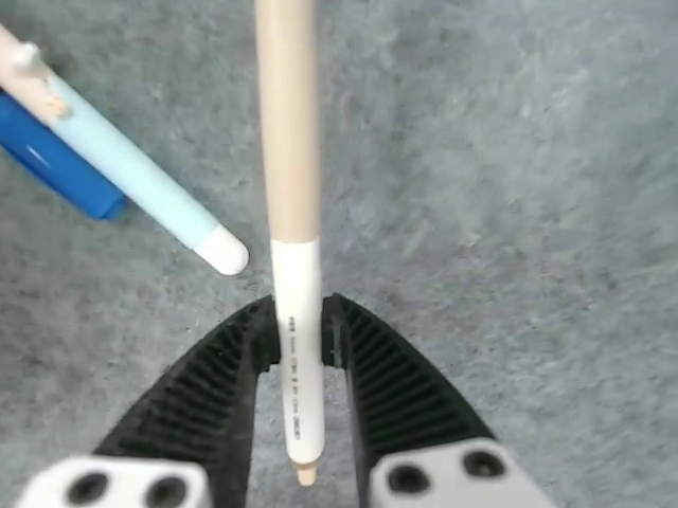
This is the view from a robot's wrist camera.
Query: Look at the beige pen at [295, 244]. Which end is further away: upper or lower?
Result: The lower end
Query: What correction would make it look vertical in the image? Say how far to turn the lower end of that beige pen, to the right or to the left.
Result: Turn it 3° to the left
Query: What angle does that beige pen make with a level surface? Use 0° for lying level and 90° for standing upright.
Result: 6°
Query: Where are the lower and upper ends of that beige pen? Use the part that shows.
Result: [309, 485] and [280, 0]
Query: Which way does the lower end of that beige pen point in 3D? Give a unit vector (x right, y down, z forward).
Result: (0.01, 0.89, 0.46)
